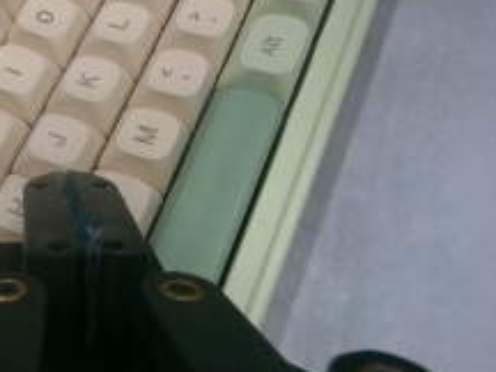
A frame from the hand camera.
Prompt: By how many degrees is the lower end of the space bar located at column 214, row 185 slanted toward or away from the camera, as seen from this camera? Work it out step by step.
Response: Ends: lower column 177, row 272; upper column 254, row 90
Axis, upper to lower (right, down, forward): [-0.29, 0.81, -0.50]
Result: toward by 30°

